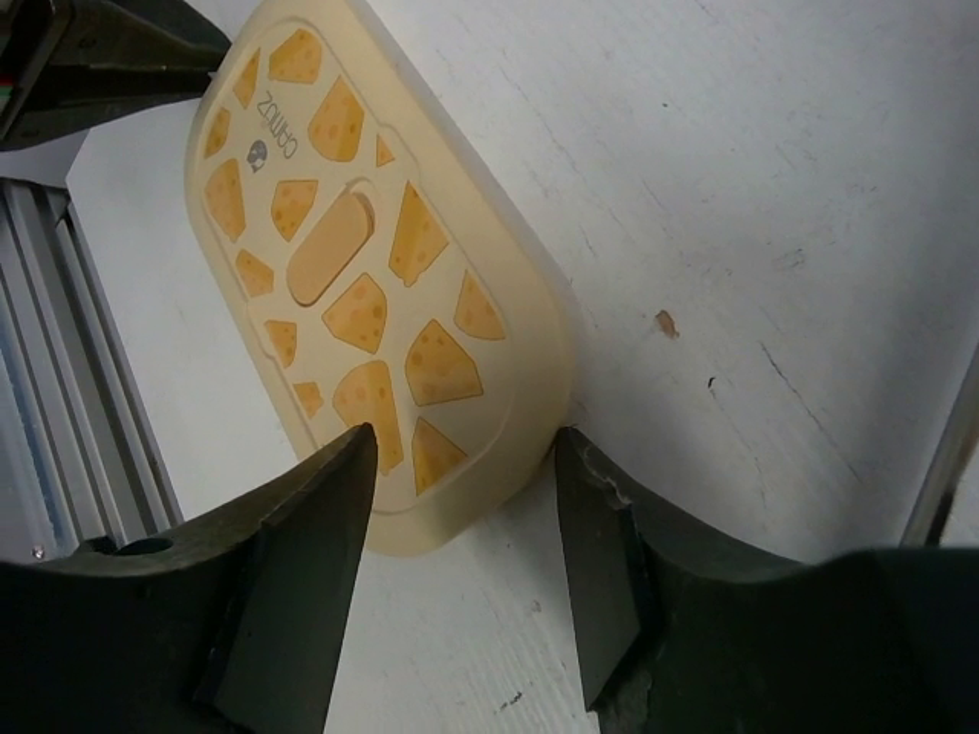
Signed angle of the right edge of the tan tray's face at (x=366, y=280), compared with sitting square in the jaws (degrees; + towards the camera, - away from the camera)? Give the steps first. Normal (right, down, forward): (-0.55, 0.01, -0.84)
Line between the fingertips: (1.00, 0.01, 0.00)
Result: 33
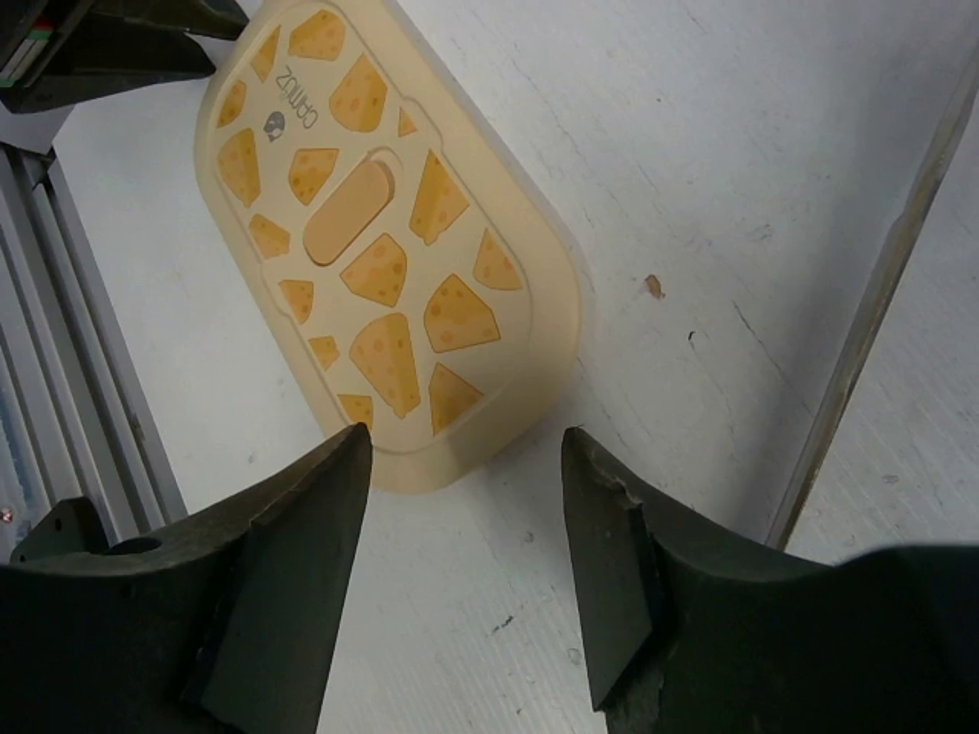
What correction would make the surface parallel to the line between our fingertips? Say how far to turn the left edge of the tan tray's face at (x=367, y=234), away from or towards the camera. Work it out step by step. Normal (right, down, forward): (-0.44, -0.02, -0.90)
Line between the fingertips: (1.00, 0.01, 0.00)
Result: turn it towards the camera by 26°
